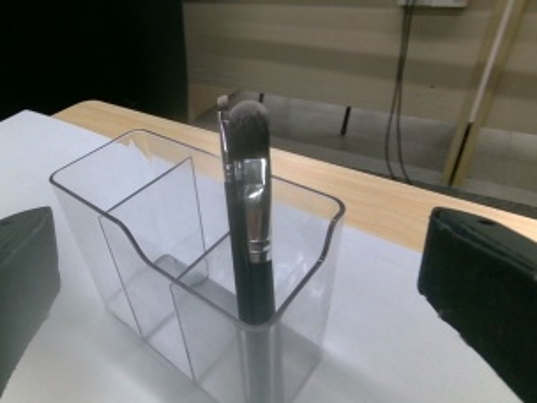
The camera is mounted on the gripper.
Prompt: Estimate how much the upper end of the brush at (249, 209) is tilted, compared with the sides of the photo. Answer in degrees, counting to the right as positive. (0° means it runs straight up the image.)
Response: -2

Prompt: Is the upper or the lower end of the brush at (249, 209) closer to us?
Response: Upper

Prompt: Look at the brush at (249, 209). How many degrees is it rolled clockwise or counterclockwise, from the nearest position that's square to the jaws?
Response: 3° CCW

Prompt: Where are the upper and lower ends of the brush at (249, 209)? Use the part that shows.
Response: (244, 96) and (253, 324)

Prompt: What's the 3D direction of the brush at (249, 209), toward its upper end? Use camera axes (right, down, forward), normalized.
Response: [-0.03, -0.99, -0.12]

